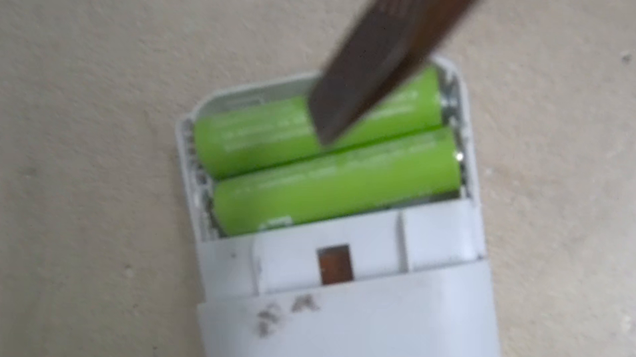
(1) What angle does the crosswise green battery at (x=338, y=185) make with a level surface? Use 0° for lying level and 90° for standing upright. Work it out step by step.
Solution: Ends: right (x=458, y=154); left (x=215, y=217)
Axis, left to right (right, down, forward): (0.95, -0.25, -0.21)
Up: (-0.24, -0.11, -0.96)
Result: 0 deg.
